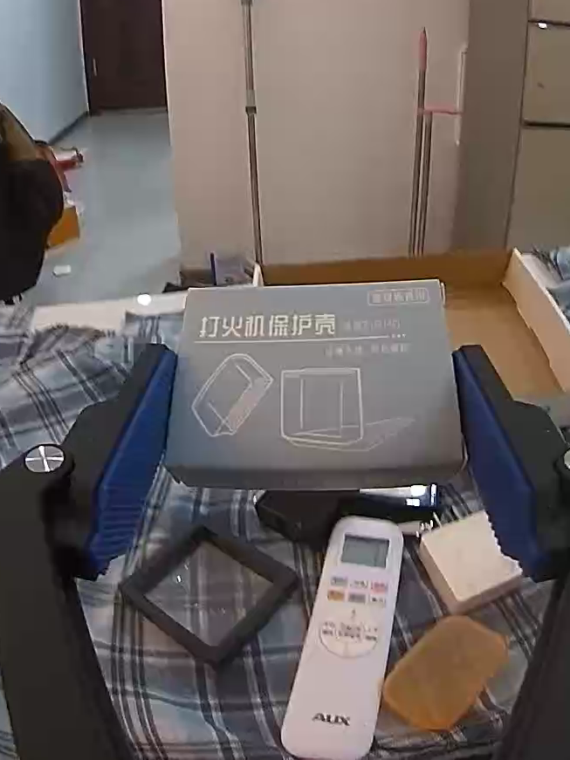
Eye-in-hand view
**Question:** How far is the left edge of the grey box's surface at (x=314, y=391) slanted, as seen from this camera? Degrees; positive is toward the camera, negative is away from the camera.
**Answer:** -4

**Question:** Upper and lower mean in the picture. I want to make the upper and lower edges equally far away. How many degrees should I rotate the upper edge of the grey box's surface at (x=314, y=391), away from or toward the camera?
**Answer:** turn it toward the camera by 21 deg

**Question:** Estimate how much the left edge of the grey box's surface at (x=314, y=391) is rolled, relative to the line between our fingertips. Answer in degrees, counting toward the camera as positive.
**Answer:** -5

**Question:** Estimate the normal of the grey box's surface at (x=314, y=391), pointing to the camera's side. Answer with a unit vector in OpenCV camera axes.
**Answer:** x=-0.12, y=-0.38, z=-0.92

